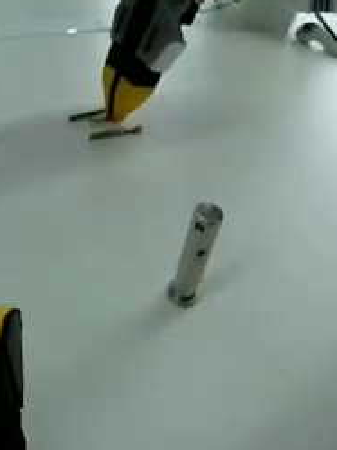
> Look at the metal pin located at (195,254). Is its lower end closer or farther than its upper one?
farther
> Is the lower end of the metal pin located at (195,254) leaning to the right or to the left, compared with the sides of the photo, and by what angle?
left by 18 degrees
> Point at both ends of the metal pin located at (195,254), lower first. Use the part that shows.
(178,304) and (211,204)
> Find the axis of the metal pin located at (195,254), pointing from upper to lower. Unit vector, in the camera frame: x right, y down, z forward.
x=-0.17, y=0.71, z=0.68
